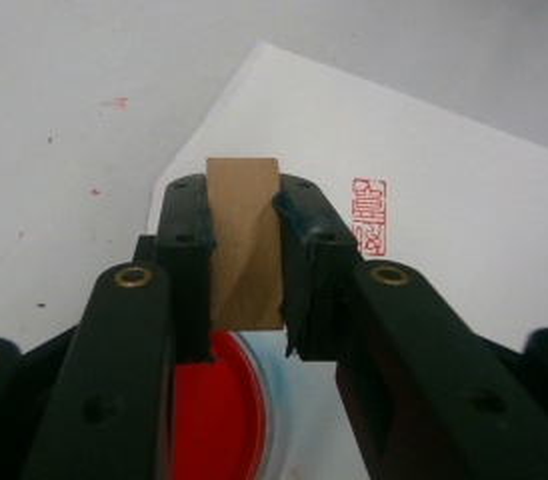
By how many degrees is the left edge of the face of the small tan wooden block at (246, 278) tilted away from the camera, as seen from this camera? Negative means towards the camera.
-8
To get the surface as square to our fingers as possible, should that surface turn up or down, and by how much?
Turn it 15 degrees down
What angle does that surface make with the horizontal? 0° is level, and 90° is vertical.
21 degrees
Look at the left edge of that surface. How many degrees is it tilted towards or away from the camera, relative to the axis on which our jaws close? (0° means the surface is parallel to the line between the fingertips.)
4 degrees towards the camera
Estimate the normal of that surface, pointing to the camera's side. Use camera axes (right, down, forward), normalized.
x=0.20, y=0.04, z=-0.98
